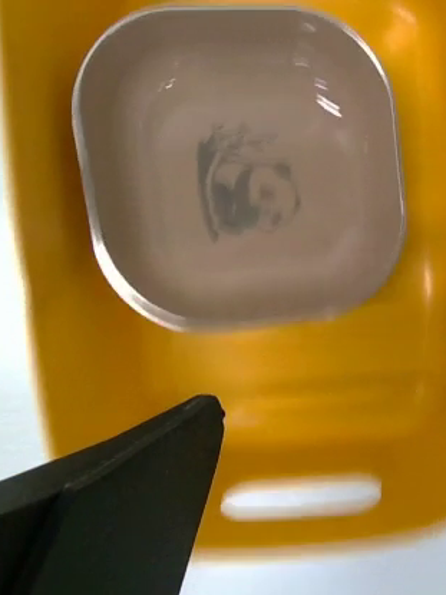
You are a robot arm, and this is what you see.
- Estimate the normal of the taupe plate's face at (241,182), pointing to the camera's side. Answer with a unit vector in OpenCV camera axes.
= (-0.13, 0.10, -0.99)
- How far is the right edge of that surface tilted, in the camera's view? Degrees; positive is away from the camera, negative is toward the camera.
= -6
